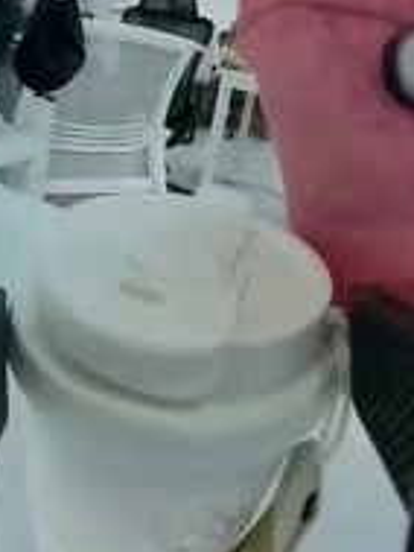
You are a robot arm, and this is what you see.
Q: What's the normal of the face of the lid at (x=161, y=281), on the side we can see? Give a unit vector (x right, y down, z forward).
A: x=0.18, y=-0.79, z=-0.59
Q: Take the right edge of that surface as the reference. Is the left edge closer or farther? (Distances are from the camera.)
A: closer
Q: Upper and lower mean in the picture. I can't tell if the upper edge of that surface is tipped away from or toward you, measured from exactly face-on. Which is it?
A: away from me
